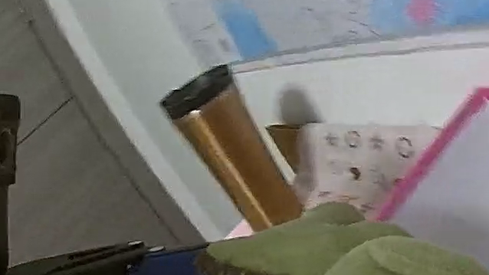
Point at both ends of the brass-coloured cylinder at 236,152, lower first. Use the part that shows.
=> 281,228 and 195,76
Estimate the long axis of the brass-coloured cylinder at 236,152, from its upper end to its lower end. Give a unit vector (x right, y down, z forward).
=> x=0.45, y=0.81, z=0.38
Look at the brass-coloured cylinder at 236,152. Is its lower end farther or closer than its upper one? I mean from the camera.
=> farther
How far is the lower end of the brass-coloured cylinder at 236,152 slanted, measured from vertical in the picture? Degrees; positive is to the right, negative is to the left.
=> 30
